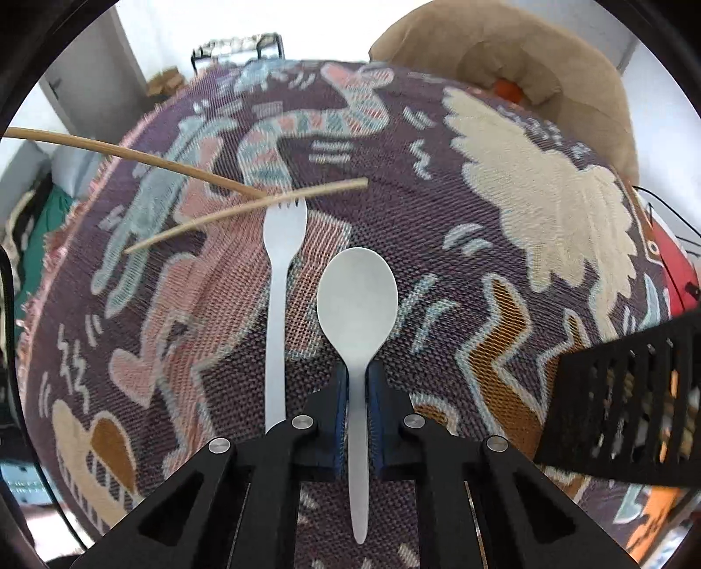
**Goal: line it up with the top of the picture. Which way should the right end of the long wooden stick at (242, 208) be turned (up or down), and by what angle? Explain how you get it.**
Ends: right (367, 181); left (124, 253)
Result: turn it down by 16°

